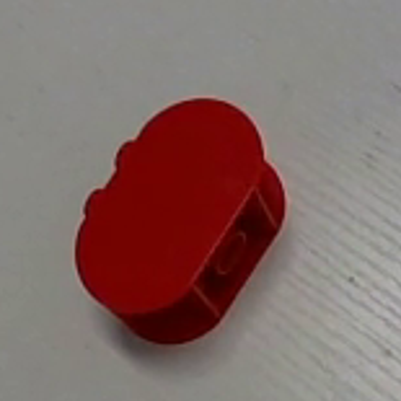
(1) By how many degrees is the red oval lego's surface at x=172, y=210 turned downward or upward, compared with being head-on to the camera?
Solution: 24° up
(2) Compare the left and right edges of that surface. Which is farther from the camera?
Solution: left
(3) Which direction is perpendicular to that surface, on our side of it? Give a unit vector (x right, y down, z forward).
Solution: [-0.26, -0.39, -0.88]
